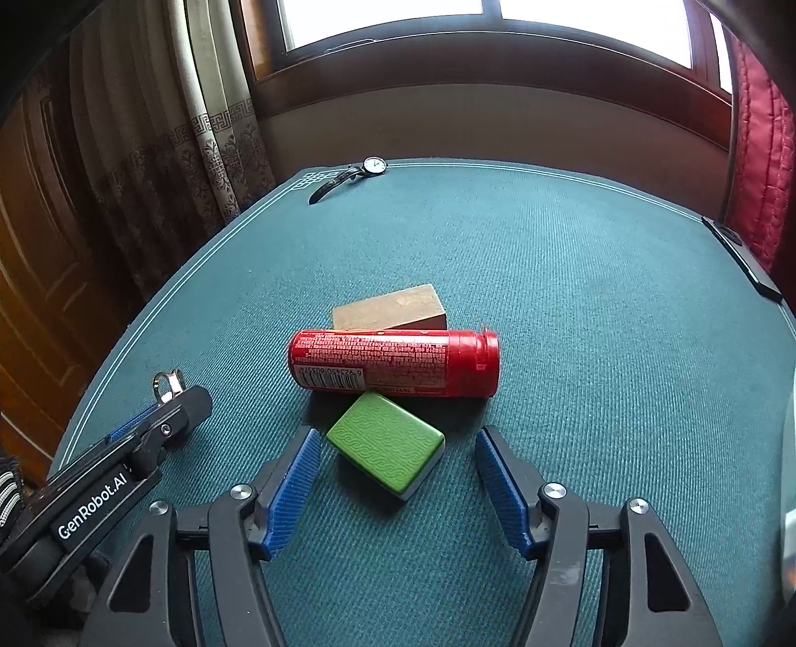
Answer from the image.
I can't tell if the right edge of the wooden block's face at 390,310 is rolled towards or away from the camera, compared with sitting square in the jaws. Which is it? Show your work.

Normal (right, down, forward): x=-0.15, y=-0.68, z=-0.72
Line between the fingertips: x=1.00, y=0.00, z=0.00
Result: Towards the camera

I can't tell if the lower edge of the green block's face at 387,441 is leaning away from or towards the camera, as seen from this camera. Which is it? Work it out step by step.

Normal (right, down, forward): x=-0.13, y=-0.67, z=-0.73
Result: Towards the camera

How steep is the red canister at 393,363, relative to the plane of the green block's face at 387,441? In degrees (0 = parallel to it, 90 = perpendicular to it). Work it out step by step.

Ends: left 288,361; right 499,363
Axis, right to left (right, down, forward): x=-0.98, y=0.02, z=0.20
Other normal: x=-0.13, y=-0.67, z=-0.73
Result: 1 degree

